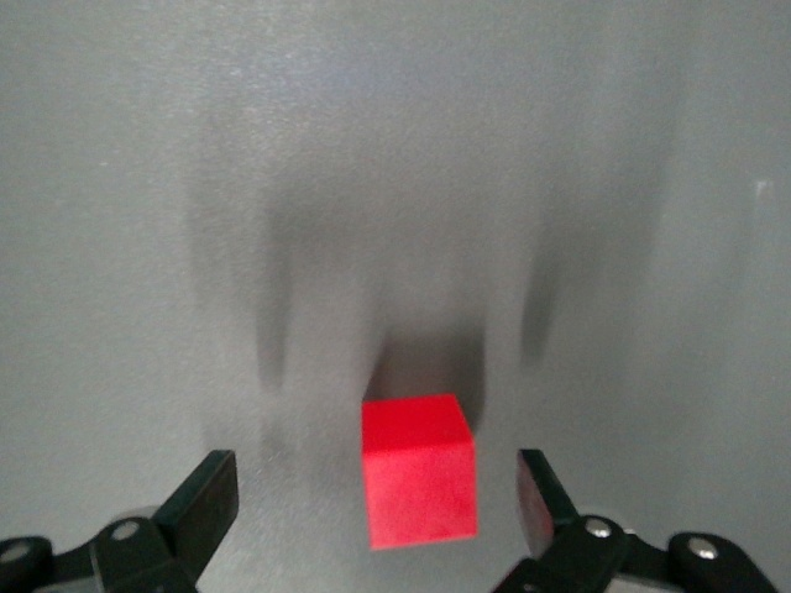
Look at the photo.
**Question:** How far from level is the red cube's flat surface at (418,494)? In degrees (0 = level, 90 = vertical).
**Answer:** 5 degrees.

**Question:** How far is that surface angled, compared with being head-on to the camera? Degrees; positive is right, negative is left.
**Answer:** 7

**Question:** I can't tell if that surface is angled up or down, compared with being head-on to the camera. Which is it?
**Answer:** Down.

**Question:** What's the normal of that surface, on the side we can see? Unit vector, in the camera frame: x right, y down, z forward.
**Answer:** x=0.07, y=0.16, z=-0.99

